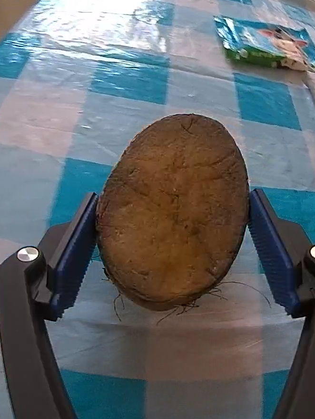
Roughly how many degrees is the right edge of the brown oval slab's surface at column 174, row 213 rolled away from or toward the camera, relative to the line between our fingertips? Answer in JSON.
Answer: {"direction": "away", "degrees": 5}
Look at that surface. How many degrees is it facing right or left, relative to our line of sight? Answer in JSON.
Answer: {"direction": "right", "degrees": 6}
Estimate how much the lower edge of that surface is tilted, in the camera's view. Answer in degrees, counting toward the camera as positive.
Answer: 20
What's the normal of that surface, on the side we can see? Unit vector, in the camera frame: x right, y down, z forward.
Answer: (0.05, -0.35, -0.94)
